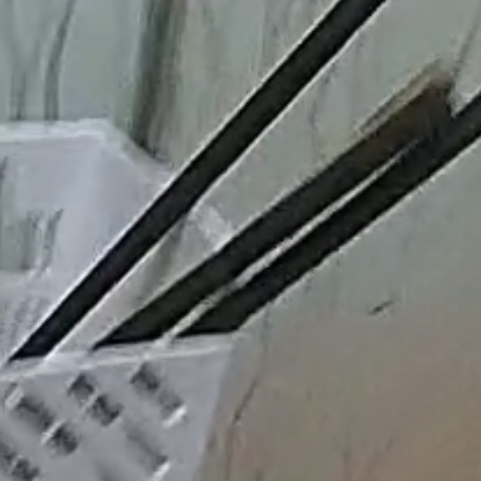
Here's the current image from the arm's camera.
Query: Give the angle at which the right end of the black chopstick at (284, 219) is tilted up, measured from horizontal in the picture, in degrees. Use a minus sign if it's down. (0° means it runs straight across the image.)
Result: 39
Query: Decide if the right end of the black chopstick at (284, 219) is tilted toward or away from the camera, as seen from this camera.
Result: toward the camera
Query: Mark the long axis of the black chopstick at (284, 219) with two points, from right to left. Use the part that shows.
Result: (455, 81) and (112, 356)
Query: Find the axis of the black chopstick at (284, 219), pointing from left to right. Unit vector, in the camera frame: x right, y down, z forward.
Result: [0.72, -0.58, -0.38]
